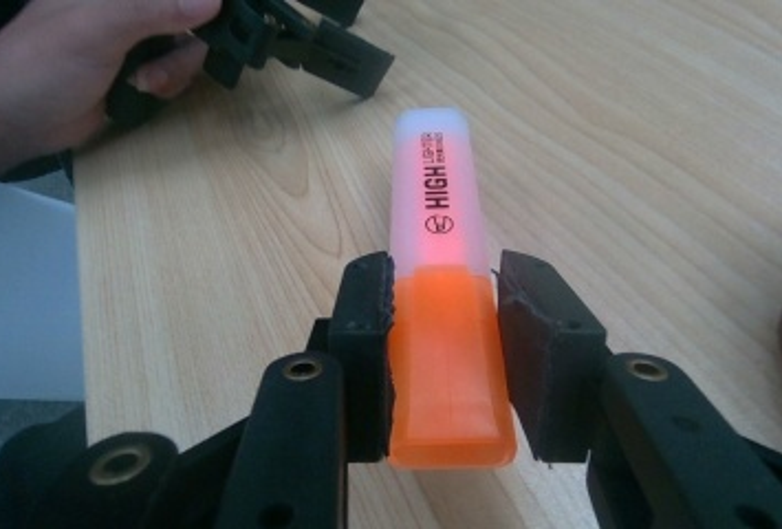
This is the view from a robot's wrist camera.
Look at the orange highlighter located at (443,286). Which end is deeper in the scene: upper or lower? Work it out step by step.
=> Ends: upper (434,109); lower (453,468)
Axis, lower to upper (right, down, forward): (0.04, -0.73, 0.68)
Result: the upper end
